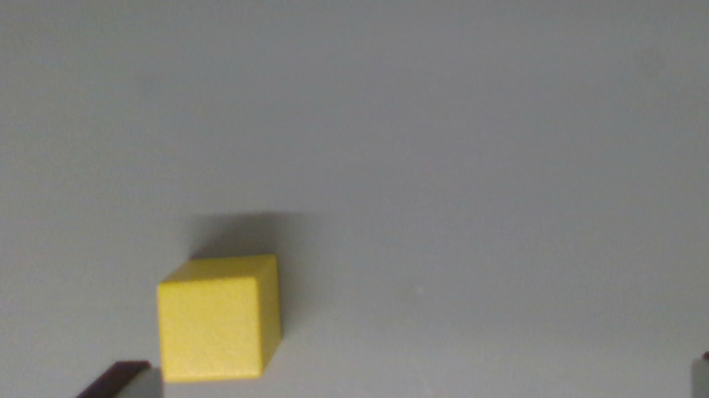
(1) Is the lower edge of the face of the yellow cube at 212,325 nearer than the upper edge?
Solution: no
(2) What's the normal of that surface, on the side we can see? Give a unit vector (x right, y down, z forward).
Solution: x=-0.04, y=0.15, z=-0.99
